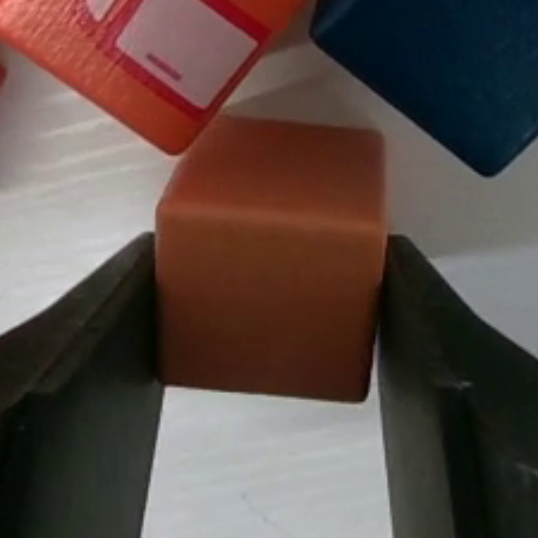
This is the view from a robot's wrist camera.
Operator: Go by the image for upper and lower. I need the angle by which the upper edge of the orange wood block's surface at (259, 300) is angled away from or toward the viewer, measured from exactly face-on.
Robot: toward by 36 deg
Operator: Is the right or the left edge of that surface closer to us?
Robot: right
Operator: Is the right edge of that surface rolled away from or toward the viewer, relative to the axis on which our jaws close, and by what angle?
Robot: toward by 6 deg
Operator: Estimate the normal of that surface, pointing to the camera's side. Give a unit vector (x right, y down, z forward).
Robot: x=-0.15, y=0.55, z=-0.82
